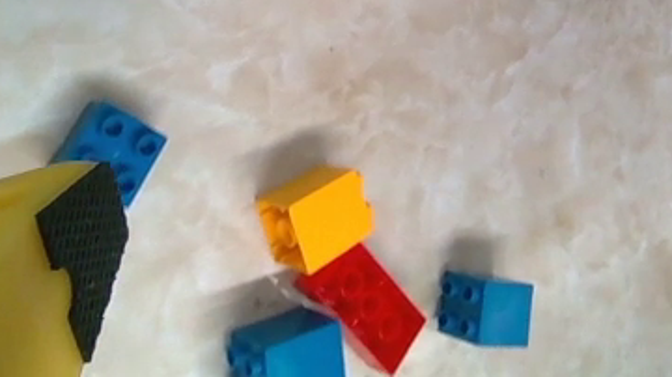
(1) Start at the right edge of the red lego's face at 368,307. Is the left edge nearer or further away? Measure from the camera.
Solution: Nearer
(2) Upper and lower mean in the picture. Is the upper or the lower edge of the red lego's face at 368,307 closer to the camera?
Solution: The upper edge
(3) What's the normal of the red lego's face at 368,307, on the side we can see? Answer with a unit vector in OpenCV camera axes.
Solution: x=0.48, y=0.12, z=-0.87
